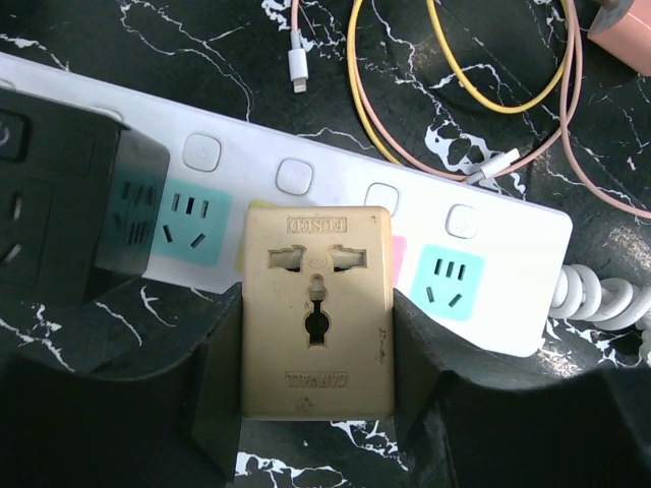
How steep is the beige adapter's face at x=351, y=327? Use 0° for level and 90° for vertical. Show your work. Normal (right, down, forward): [-0.01, -0.15, -0.99]
Up: [0.14, 0.09, -0.99]
Result: 16 degrees
